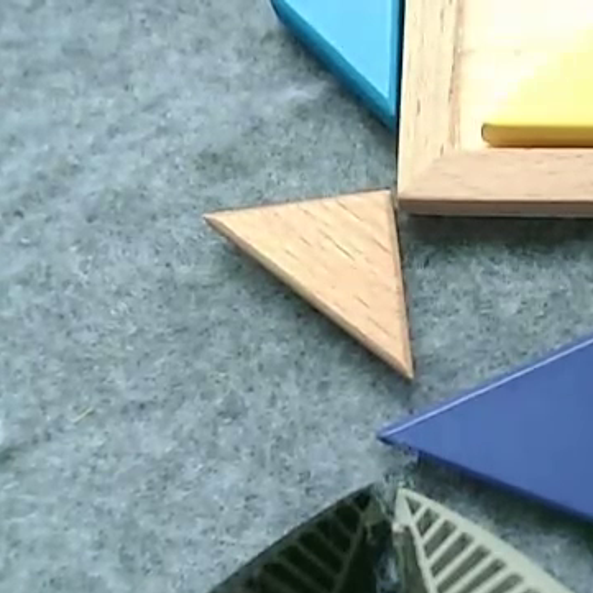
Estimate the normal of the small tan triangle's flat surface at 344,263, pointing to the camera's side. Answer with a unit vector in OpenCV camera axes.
x=-0.18, y=-0.19, z=-0.96
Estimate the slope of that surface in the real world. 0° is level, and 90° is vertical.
4 degrees.
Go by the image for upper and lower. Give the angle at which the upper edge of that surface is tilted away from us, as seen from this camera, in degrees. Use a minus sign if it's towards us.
14
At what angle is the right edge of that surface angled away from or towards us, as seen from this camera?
Towards by 7 degrees.
